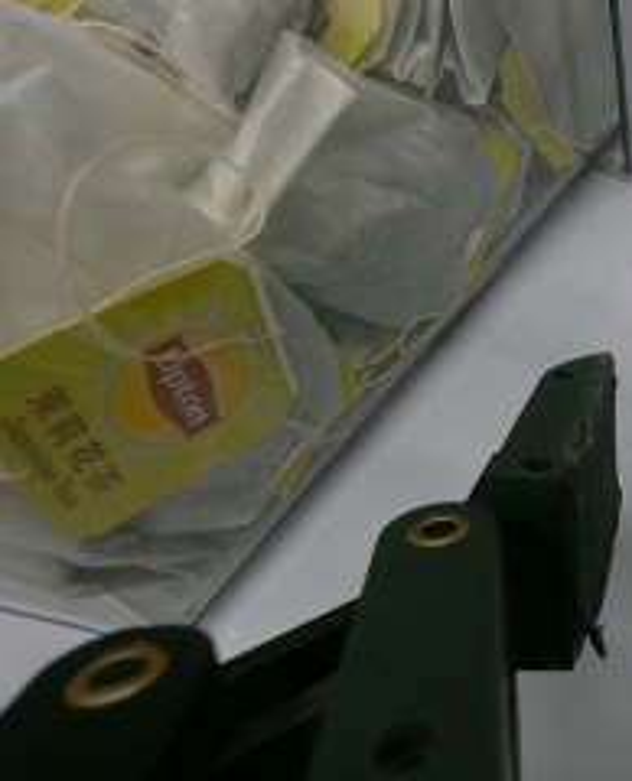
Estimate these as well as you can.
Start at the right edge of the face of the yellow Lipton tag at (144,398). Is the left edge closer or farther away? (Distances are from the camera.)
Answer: closer
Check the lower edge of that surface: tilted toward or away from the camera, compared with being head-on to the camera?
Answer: away from the camera
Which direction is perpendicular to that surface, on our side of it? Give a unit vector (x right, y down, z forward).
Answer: [0.60, 0.39, -0.70]
